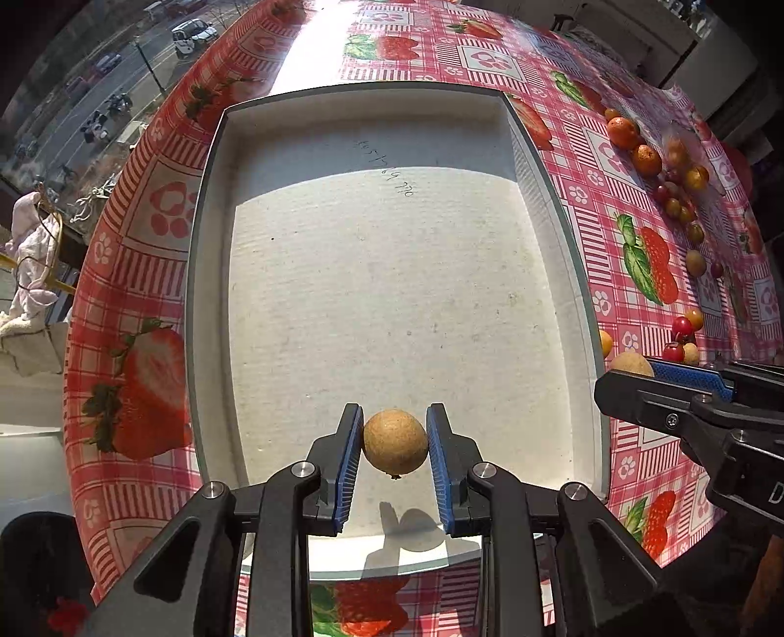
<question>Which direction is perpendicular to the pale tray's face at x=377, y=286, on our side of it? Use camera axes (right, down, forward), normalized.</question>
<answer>(0.06, -0.21, -0.98)</answer>
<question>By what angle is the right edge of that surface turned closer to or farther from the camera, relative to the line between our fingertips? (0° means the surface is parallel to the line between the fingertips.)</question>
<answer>farther from the camera by 3°</answer>
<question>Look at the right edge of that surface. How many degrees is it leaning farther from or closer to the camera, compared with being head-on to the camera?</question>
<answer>farther from the camera by 1°</answer>
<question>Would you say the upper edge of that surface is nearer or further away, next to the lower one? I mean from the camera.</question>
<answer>further away</answer>
